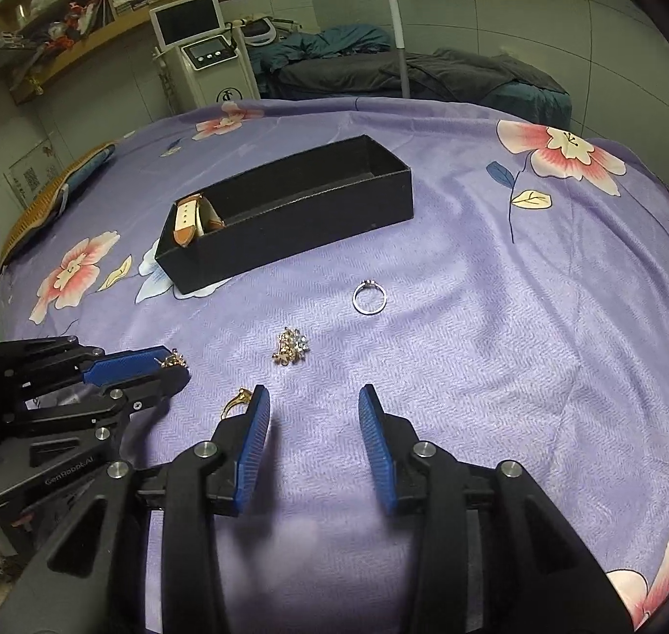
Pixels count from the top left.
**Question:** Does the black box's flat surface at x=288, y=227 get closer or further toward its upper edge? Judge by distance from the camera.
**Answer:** Closer

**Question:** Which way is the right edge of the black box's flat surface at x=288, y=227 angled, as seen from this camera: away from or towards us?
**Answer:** Away from us

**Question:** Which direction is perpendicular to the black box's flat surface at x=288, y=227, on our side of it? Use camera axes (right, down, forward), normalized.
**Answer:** x=0.24, y=0.73, z=-0.64

